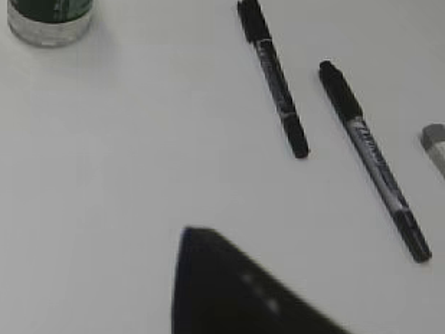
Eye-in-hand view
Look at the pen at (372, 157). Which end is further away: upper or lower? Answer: the upper end
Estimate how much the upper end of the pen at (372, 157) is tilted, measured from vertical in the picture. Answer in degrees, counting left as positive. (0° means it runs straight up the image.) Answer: 27
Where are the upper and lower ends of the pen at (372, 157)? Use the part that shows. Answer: (323, 62) and (425, 260)
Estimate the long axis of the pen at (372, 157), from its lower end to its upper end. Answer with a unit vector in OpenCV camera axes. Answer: [-0.26, -0.82, 0.51]
